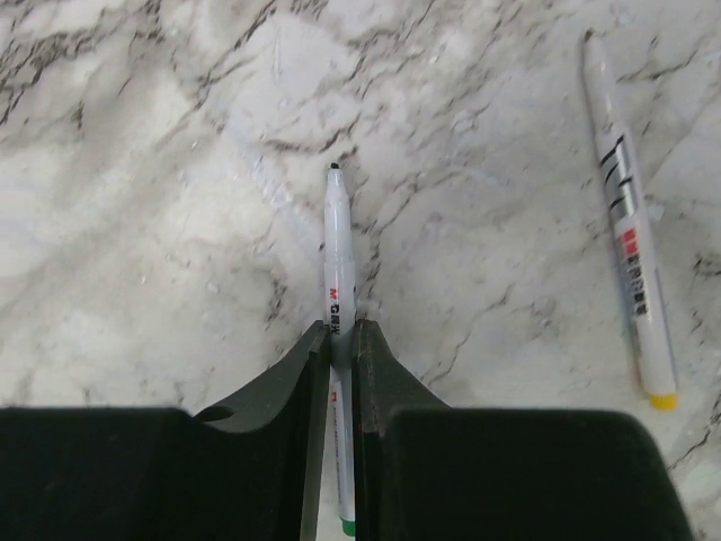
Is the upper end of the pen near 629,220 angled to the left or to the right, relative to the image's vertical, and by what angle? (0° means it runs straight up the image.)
Left by 11 degrees

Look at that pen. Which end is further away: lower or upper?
Lower

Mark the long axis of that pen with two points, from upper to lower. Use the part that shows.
589,30 and 667,409

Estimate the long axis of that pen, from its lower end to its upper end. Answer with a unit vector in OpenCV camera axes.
(-0.30, -0.94, -0.15)

